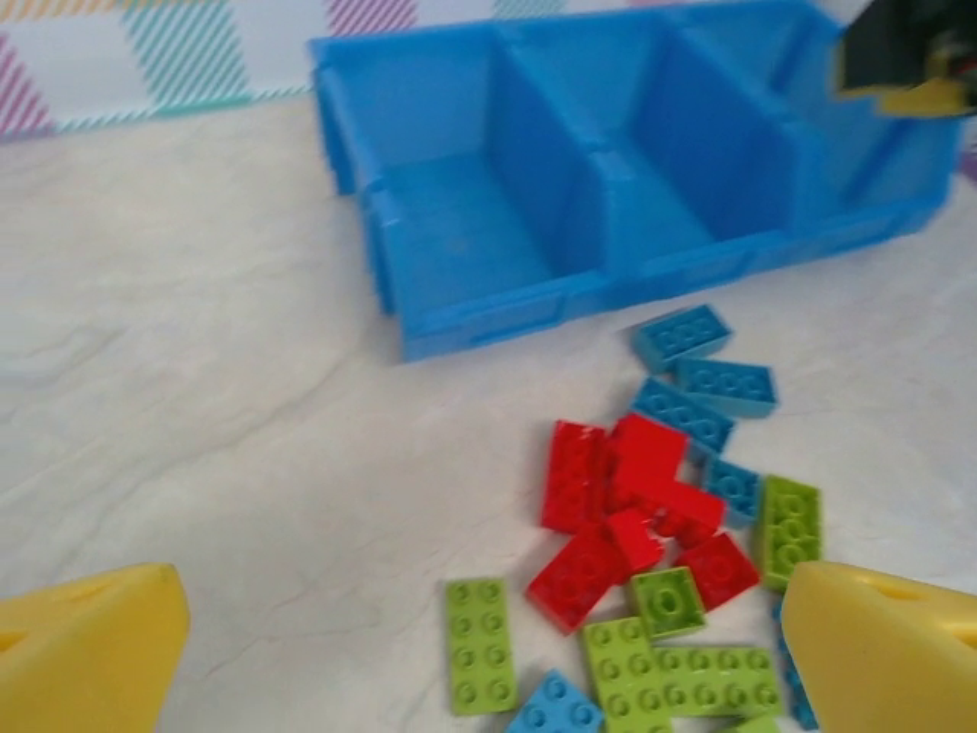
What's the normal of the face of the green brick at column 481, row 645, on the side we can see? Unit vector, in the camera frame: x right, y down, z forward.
x=0.10, y=-0.57, z=-0.81

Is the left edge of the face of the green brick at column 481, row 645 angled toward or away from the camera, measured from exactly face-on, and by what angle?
toward the camera by 5°

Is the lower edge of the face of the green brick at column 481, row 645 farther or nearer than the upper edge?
nearer

